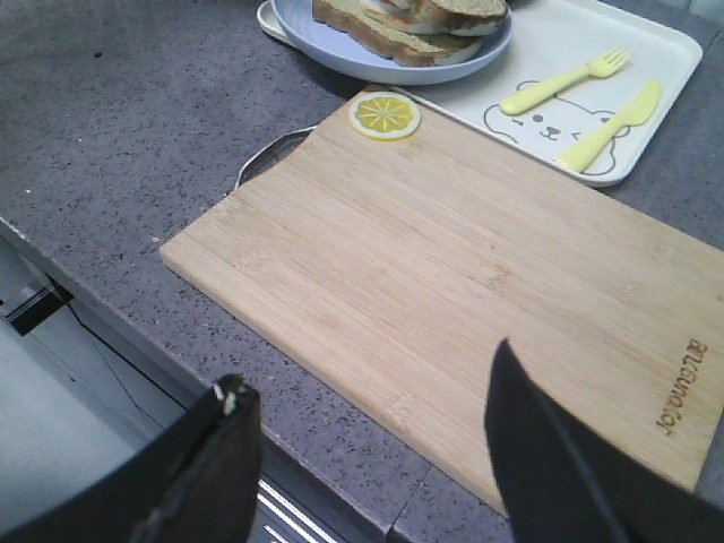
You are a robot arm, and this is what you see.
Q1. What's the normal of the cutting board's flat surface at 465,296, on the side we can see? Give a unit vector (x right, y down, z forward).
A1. [0.05, -0.58, -0.81]

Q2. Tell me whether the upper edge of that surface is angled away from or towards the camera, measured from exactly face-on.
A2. Away from the camera.

